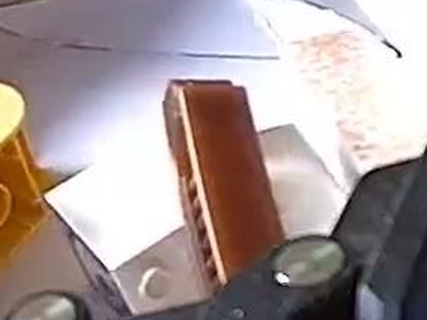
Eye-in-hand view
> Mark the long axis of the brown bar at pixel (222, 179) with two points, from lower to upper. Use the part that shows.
(250, 281) and (198, 75)
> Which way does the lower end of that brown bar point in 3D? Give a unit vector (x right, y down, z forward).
x=0.19, y=0.88, z=-0.44
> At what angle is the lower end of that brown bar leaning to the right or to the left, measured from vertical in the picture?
To the right by 14 degrees.
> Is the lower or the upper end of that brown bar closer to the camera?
The lower end.
